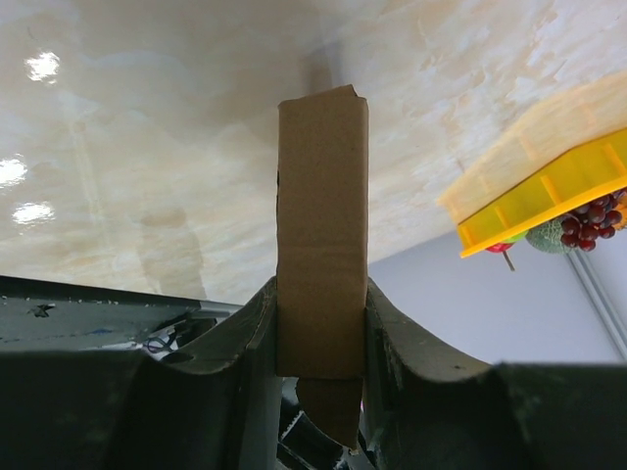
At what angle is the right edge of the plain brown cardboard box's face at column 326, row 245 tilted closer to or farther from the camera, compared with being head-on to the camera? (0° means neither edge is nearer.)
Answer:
closer by 2 deg
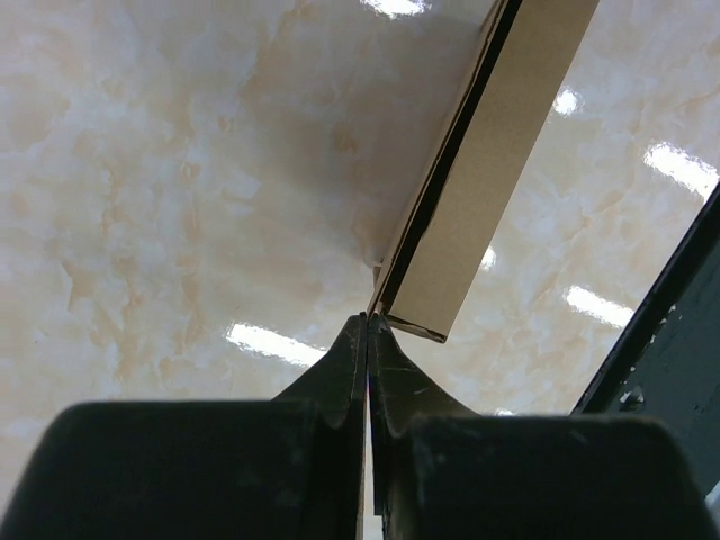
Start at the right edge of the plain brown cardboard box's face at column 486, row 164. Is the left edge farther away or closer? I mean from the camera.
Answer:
closer
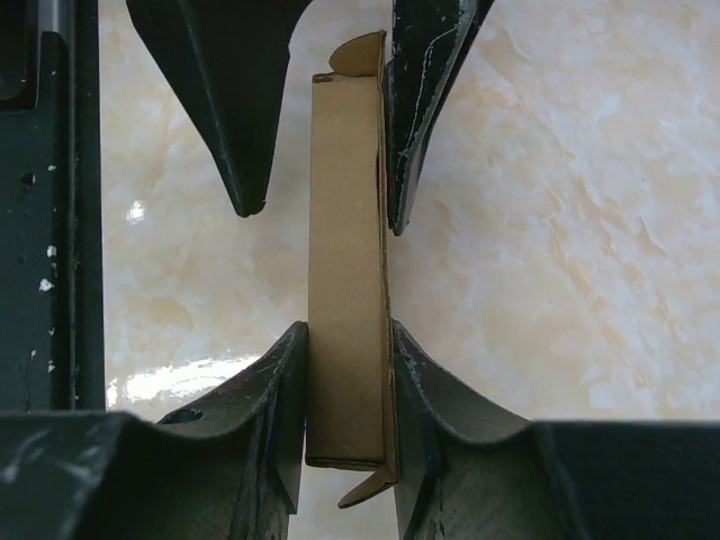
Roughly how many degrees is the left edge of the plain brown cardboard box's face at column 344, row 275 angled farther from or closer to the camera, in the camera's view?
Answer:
farther by 7 deg
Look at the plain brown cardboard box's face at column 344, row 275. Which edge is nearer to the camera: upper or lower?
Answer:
lower
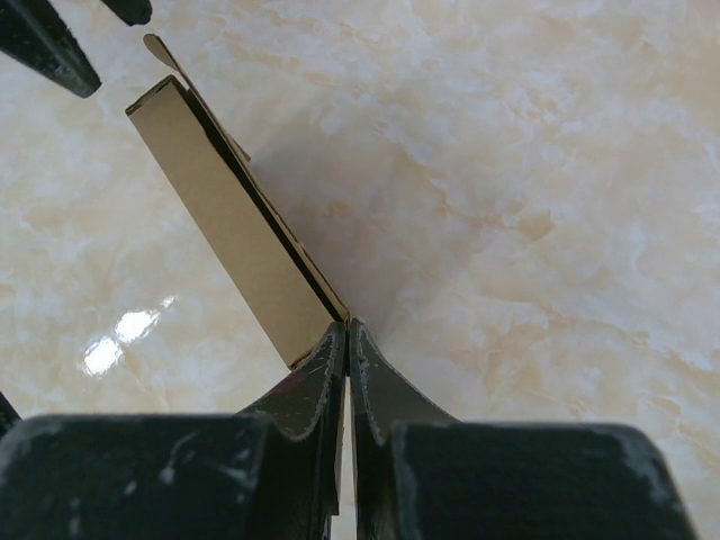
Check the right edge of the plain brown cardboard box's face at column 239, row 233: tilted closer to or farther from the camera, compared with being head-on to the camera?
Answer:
closer
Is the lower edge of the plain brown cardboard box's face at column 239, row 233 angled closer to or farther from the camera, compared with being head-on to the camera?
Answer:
closer
